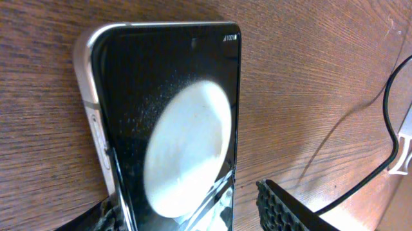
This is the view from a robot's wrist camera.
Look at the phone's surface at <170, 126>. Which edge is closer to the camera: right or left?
The left edge
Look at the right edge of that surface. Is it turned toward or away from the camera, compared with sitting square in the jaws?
Away
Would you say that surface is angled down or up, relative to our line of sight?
Down
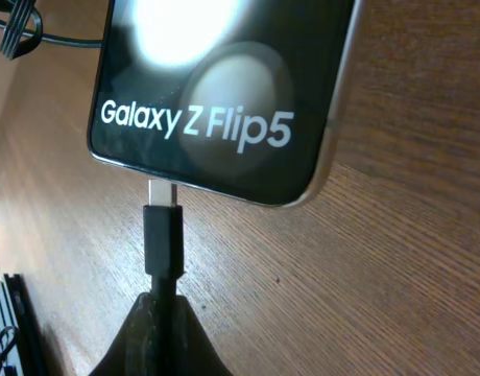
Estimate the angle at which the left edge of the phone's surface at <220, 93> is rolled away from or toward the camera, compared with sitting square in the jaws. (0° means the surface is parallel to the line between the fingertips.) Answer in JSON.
{"direction": "away", "degrees": 39}
